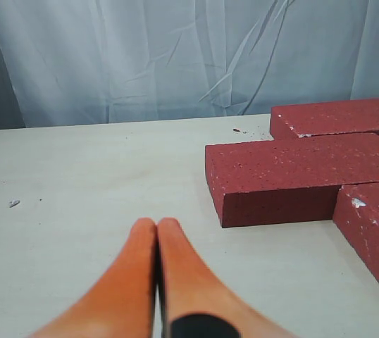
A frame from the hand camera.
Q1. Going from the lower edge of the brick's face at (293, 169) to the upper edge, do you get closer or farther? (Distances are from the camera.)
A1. Farther.

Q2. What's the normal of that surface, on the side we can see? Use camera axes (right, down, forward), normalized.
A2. [-0.01, -0.85, -0.52]

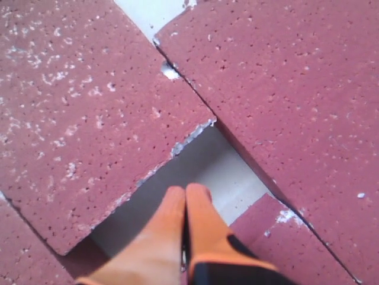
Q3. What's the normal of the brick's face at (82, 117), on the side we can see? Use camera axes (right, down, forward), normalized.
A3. [-0.02, 0.01, -1.00]

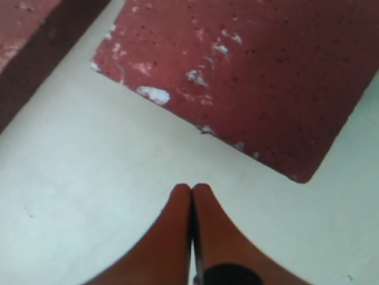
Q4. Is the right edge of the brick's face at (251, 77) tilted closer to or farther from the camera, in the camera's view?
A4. Farther.

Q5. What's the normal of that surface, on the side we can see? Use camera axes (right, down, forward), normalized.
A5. [0.09, 0.11, -0.99]

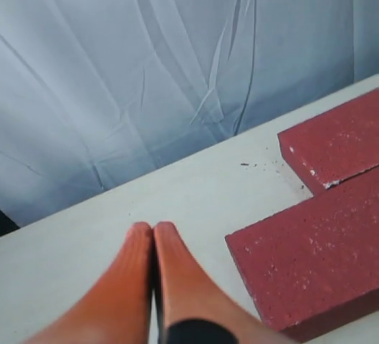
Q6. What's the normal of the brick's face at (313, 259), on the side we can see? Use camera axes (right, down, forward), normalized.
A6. [-0.28, -0.67, -0.69]

